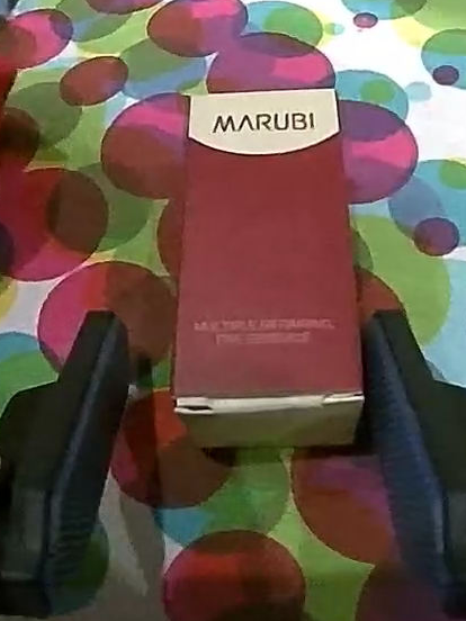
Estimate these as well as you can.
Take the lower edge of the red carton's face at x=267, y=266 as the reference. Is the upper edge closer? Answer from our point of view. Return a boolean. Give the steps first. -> Normal (right, down, forward): [-0.07, -0.39, -0.92]
Result: False
